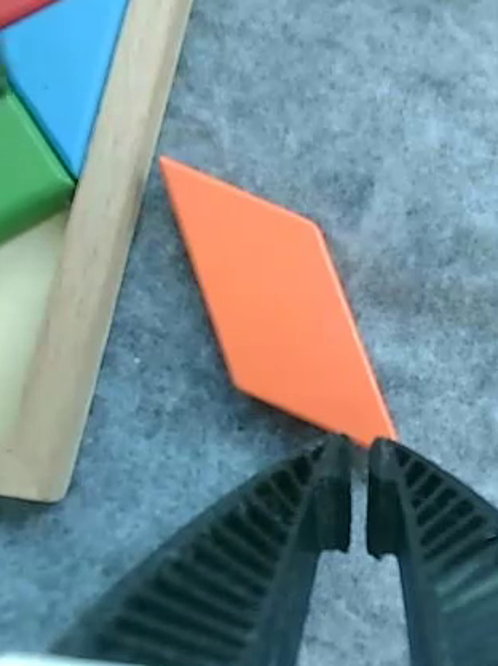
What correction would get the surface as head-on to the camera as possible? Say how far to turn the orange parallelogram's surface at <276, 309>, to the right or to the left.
Turn it 4 degrees to the right.

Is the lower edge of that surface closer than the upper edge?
Yep.

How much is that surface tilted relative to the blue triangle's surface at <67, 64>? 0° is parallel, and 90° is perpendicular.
5 degrees.

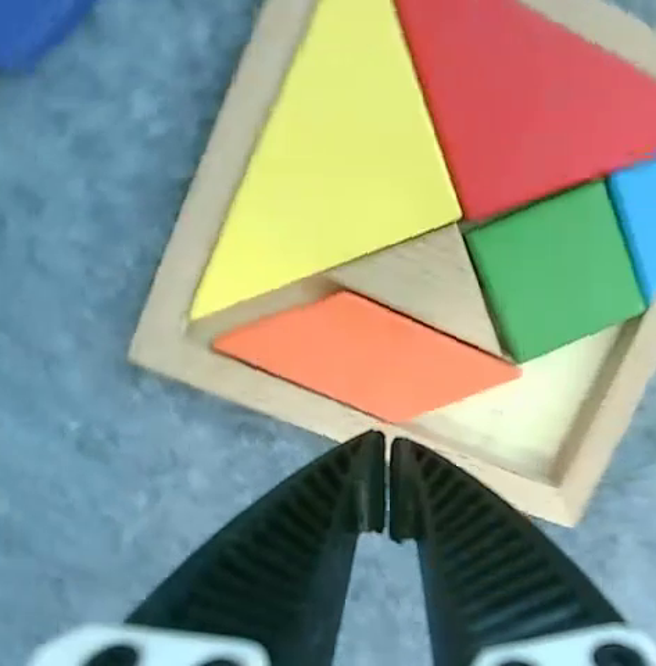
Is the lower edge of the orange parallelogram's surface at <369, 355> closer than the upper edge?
Nope.

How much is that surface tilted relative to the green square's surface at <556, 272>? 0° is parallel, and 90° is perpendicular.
2 degrees.

